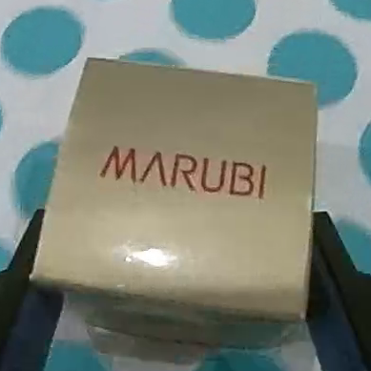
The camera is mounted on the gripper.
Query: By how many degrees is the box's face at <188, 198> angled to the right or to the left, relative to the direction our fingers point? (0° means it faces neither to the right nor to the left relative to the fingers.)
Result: To the left by 1 degree
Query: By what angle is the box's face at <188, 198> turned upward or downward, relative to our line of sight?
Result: Upward by 16 degrees
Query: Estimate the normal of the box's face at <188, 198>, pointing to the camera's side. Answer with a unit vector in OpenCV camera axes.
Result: [0.02, -0.31, -0.95]
